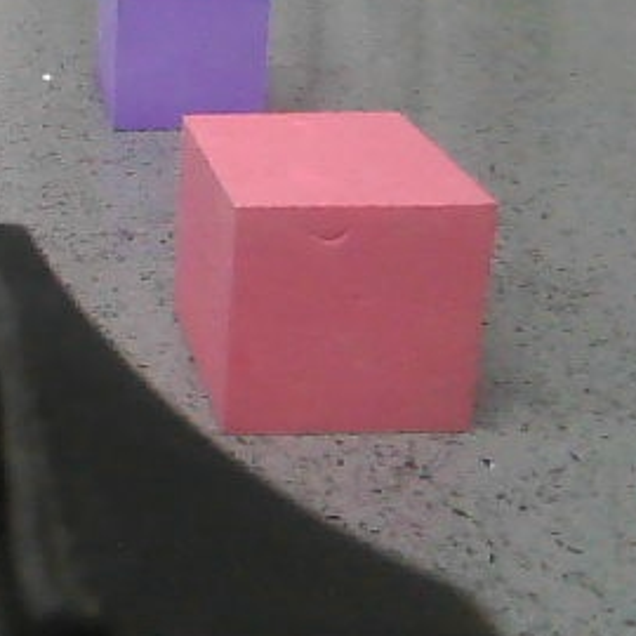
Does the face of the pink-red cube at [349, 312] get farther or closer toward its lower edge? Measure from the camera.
Farther
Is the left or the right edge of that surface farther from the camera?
Right
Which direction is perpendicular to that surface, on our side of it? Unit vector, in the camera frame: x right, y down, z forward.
(0.24, 0.50, -0.83)
